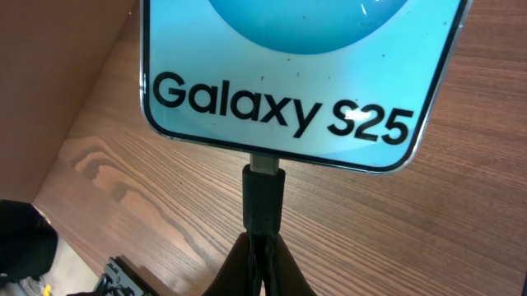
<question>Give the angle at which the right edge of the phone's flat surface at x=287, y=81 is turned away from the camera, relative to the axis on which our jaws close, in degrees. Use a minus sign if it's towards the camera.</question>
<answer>-7</answer>
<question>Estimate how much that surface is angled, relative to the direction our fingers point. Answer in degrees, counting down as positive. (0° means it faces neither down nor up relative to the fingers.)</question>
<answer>-8</answer>
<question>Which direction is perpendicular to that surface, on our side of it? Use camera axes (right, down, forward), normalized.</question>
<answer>(-0.12, 0.28, -0.95)</answer>
